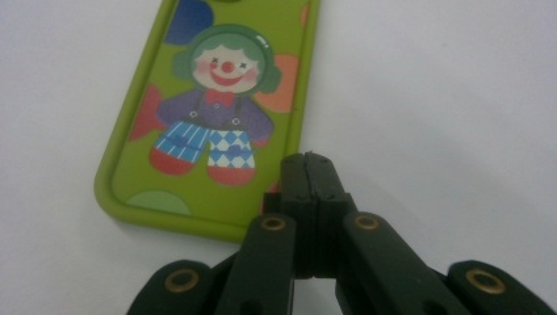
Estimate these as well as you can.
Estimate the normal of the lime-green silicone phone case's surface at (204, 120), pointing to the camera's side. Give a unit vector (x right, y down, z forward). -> (0.03, -0.28, -0.96)
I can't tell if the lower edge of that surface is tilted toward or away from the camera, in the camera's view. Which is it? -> Toward the camera
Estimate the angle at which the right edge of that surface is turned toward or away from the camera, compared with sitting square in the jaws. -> Away from the camera by 1 degree
